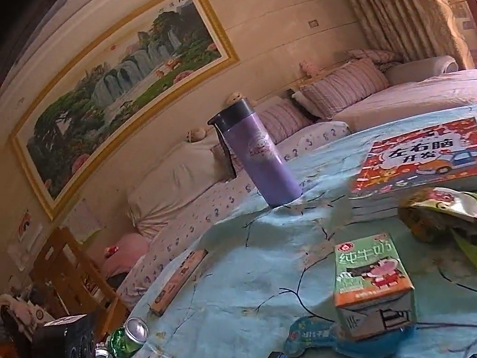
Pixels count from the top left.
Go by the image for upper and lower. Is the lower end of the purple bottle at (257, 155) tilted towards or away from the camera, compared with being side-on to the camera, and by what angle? Away from the camera by 5°
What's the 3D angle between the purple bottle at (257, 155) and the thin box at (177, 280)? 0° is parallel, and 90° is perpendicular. 89°
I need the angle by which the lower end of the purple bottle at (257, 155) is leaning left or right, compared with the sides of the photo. Right by 32°
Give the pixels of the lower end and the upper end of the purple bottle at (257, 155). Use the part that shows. (289, 204) and (227, 106)
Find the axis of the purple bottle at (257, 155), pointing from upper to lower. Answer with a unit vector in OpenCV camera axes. x=0.57, y=0.81, z=0.12
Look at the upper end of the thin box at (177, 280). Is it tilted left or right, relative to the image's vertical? Right
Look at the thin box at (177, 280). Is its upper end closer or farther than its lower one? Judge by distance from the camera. Farther
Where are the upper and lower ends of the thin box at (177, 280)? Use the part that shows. (204, 248) and (153, 313)
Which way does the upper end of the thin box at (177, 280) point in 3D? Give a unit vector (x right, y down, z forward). x=0.64, y=-0.54, z=0.54
